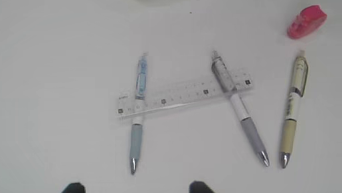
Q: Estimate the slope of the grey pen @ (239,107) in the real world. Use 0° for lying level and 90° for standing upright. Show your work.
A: Ends: upper (211,52); lower (268,166)
Axis, lower to upper (right, down, forward): x=-0.36, y=-0.86, z=0.37
Up: x=0.08, y=-0.43, z=-0.90
Result: 1 degree
